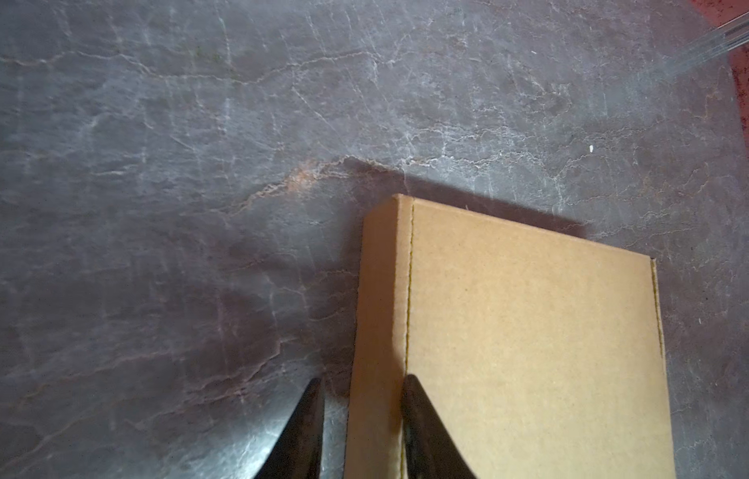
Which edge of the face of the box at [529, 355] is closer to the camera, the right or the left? The left edge
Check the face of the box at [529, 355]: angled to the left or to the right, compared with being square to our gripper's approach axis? To the right
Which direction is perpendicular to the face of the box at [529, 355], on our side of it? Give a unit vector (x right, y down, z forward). x=0.43, y=-0.15, z=-0.89
